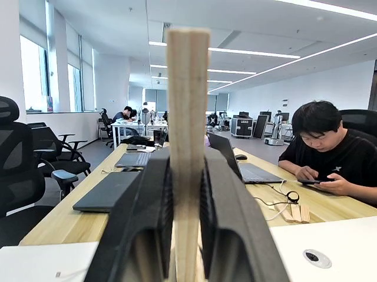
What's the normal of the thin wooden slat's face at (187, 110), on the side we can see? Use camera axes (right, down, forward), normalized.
(0.06, 0.40, -0.91)
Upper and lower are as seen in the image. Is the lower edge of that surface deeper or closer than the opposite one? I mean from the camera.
Deeper
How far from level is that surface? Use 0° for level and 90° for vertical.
75 degrees
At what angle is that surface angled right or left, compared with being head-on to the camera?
Right by 3 degrees
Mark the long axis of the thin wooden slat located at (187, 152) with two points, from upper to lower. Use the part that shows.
(190, 29) and (185, 281)
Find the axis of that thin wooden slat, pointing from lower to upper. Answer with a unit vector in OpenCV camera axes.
(0.02, -0.92, -0.39)
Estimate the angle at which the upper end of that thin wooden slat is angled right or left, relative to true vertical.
Left by 1 degree
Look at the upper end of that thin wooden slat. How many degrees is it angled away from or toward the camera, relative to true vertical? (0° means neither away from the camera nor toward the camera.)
Toward by 14 degrees
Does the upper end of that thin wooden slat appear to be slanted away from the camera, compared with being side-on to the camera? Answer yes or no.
No
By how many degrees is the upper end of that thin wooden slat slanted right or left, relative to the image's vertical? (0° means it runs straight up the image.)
Right by 1 degree
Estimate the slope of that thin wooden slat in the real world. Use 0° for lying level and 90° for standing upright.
76 degrees
